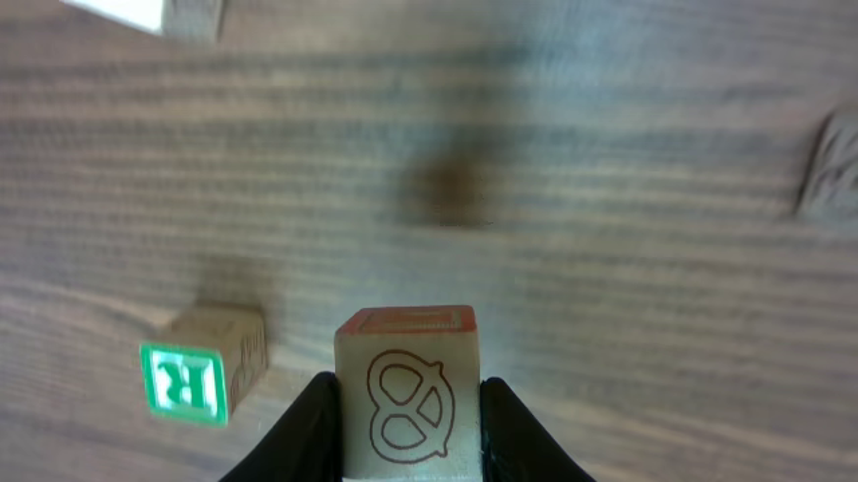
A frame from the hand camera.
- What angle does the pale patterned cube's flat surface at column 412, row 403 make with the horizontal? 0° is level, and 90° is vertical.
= 19 deg.
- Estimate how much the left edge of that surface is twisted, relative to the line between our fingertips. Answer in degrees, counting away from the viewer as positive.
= 4
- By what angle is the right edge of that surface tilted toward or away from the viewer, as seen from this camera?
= 6 deg toward the viewer.
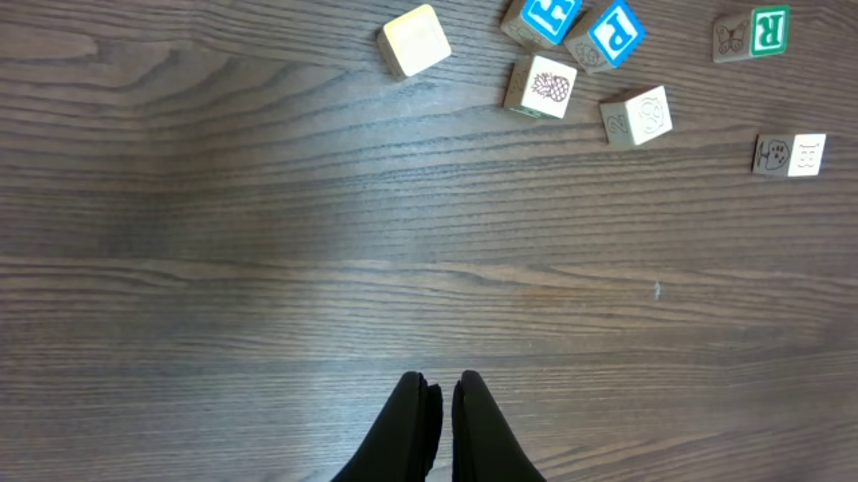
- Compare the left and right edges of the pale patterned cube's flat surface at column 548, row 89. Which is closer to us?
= The left edge.
